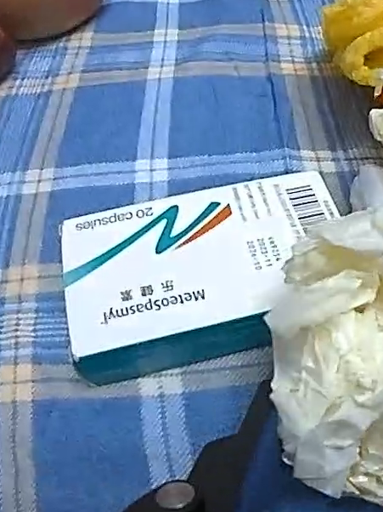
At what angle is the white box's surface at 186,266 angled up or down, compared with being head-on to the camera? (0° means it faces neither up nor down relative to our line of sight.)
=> up by 34 degrees
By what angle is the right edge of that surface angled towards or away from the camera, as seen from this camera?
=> towards by 6 degrees
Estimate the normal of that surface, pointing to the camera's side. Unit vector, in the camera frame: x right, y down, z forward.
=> [-0.07, -0.58, -0.81]
